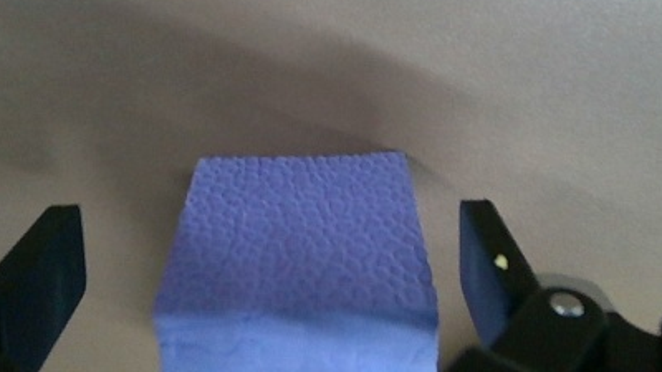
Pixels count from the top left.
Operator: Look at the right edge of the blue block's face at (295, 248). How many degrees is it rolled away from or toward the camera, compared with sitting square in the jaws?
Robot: 2 deg toward the camera
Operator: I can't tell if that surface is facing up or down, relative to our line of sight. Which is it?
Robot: up
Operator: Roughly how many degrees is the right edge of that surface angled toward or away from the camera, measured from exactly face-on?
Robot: 5 deg toward the camera
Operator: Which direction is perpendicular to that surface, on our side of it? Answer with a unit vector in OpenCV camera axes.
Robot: (-0.03, -0.81, -0.59)
